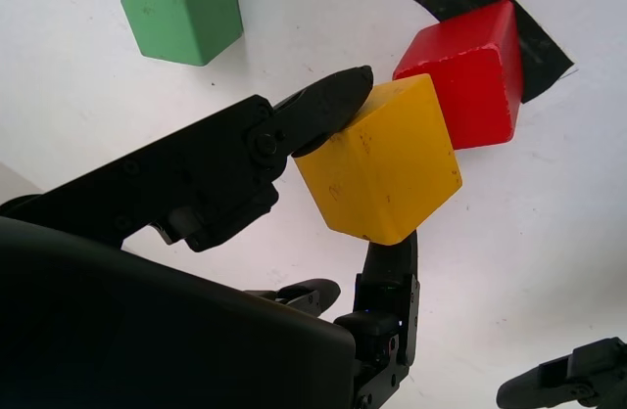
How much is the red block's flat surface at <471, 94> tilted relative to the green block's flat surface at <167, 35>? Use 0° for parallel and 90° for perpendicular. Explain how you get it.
Normal (right, down, forward): x=-0.41, y=0.67, z=-0.62
Other normal: x=-0.41, y=0.67, z=-0.62
Result: 0 degrees

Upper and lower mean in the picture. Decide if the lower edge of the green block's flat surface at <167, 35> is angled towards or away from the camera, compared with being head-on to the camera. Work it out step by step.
Normal (right, down, forward): x=-0.41, y=0.67, z=-0.62
Result: away

